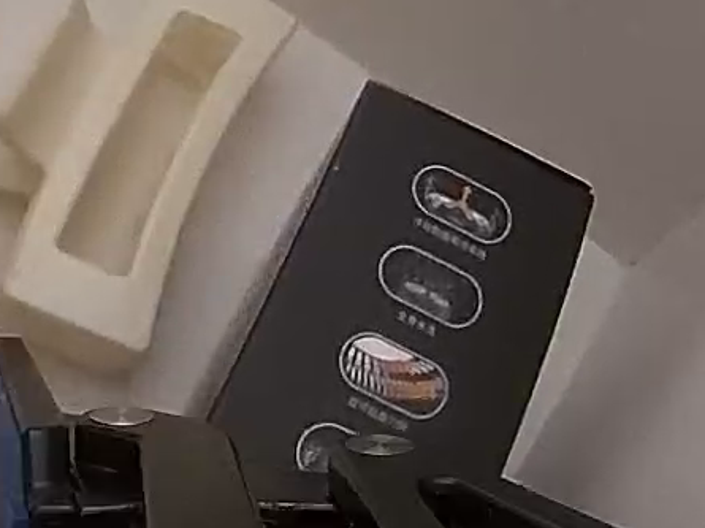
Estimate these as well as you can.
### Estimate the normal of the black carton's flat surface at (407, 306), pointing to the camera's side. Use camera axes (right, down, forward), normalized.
x=0.29, y=-0.35, z=-0.89

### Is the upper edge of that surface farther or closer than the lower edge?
farther

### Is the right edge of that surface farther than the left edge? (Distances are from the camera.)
yep

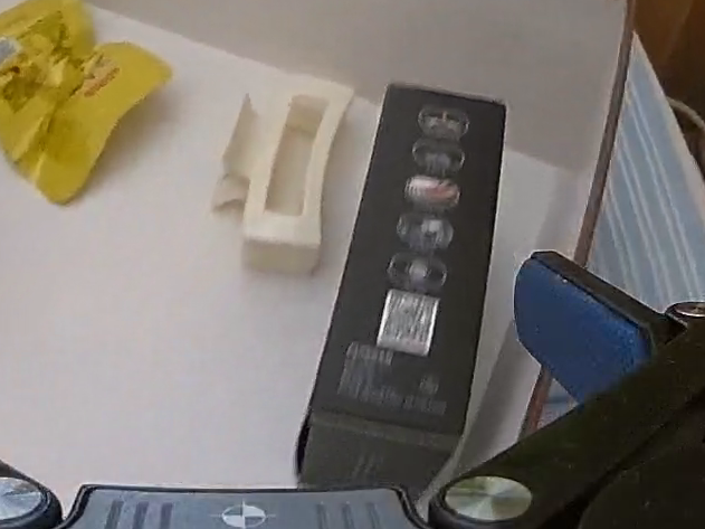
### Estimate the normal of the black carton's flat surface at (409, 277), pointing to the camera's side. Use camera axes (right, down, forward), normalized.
x=0.08, y=-0.49, z=-0.87

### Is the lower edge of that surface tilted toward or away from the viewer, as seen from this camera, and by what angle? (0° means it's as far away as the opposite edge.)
29 degrees toward

